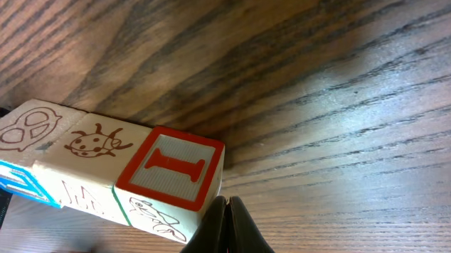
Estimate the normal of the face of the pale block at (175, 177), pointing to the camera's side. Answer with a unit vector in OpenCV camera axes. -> [0.07, -0.68, -0.73]
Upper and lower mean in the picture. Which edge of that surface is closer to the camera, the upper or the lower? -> lower
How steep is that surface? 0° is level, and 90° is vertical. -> 86°
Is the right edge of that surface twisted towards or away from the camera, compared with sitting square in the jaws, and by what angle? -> away by 4°
